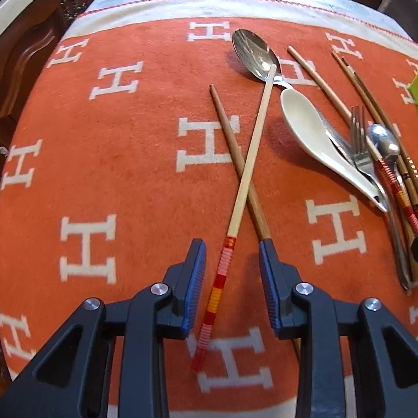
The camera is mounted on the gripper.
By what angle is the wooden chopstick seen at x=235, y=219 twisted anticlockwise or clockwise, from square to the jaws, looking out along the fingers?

clockwise by 18°

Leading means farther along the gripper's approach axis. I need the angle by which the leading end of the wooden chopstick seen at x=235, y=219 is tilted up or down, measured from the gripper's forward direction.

up by 52°

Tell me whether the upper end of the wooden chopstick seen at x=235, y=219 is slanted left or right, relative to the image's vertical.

right

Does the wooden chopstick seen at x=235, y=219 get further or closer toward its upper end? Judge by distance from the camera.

further

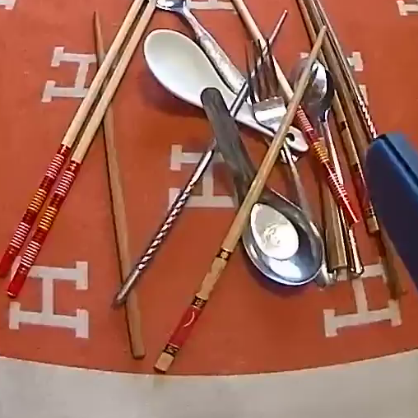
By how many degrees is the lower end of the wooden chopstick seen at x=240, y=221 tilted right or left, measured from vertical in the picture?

left by 26°

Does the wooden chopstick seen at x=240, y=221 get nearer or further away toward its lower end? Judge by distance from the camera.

nearer

